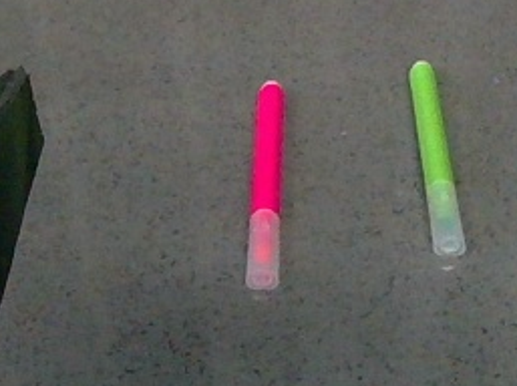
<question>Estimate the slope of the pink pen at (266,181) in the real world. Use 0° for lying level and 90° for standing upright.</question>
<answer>2 degrees.</answer>
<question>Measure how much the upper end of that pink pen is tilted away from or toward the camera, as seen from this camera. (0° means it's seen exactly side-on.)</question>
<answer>42 degrees away.</answer>
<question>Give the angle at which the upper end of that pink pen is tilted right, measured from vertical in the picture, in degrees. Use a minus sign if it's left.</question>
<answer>2</answer>
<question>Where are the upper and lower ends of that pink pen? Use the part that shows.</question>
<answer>(270,81) and (261,289)</answer>
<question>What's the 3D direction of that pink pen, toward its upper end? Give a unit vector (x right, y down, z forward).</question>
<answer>[0.04, -0.76, 0.65]</answer>
